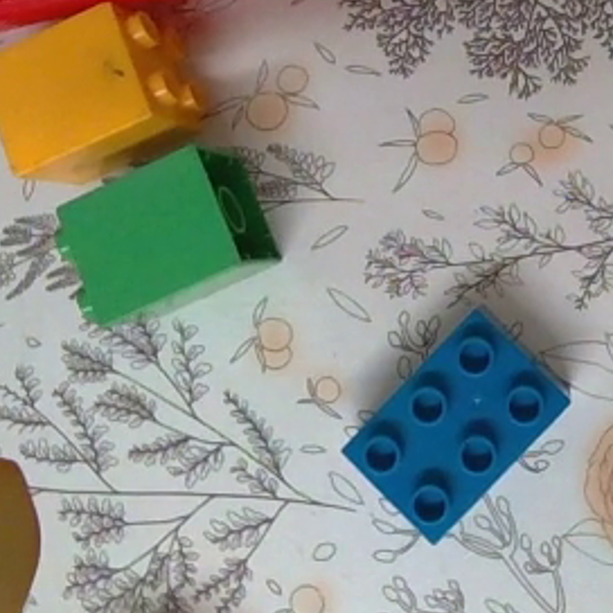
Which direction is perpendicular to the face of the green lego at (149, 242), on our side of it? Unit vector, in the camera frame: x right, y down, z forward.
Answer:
(-0.27, 0.06, -0.96)
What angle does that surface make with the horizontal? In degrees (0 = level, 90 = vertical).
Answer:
0°.
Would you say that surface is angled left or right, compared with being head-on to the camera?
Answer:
Left.
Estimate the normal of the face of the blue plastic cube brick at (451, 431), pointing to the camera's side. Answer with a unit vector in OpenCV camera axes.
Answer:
(-0.27, 0.06, -0.96)
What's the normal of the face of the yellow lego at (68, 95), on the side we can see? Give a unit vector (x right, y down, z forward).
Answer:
(-0.27, 0.08, -0.96)
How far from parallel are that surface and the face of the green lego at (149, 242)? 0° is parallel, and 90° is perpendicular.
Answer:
1°.
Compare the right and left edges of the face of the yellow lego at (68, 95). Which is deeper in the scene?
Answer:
Left.
